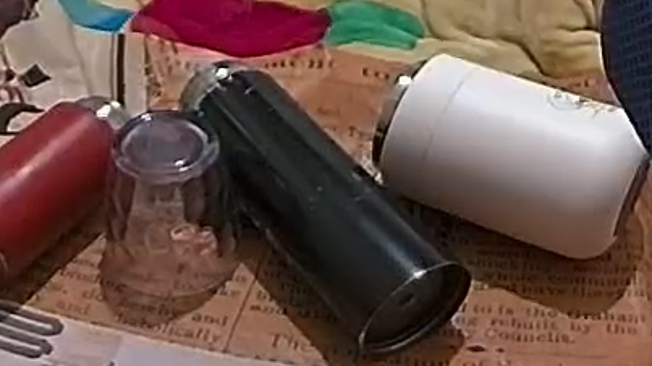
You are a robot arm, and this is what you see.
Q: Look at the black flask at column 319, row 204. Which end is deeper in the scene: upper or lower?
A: upper
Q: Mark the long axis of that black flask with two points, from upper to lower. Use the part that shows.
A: column 207, row 68 and column 433, row 335
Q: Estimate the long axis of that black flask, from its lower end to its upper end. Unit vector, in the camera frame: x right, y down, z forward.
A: x=-0.53, y=-0.63, z=0.57
